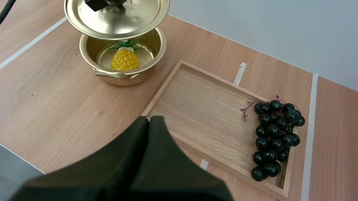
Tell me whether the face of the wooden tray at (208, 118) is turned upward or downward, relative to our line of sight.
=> Upward
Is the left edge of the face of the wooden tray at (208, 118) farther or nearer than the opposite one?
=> Nearer
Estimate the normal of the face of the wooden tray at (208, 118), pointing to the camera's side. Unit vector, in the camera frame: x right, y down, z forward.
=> (0.11, -0.50, -0.86)
